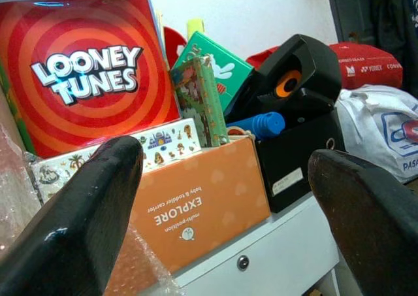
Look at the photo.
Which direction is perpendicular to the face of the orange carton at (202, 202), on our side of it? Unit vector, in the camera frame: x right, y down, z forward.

x=0.47, y=0.01, z=-0.88

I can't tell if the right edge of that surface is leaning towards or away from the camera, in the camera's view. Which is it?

away

